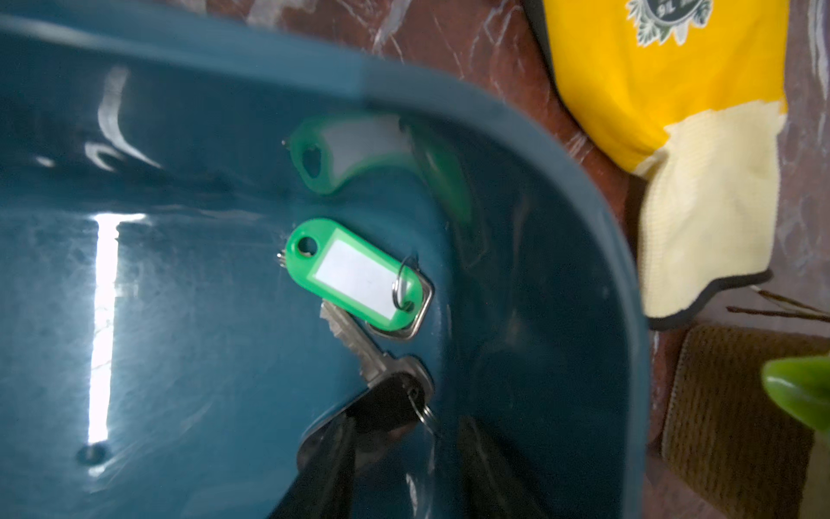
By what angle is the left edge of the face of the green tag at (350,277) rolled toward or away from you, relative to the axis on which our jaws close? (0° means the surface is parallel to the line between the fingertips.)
15 deg toward
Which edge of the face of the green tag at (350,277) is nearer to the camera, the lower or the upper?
upper
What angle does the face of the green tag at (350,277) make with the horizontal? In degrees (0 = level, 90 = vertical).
5 deg
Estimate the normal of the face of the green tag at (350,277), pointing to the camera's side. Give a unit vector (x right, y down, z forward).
[0.29, 0.14, -0.95]
